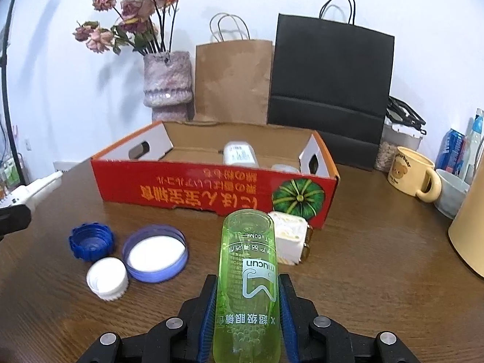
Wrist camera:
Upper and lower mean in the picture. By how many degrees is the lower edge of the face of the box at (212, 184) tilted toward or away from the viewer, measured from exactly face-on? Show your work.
Normal (right, down, forward): [-0.18, 0.49, -0.85]
Result: away from the viewer by 32°
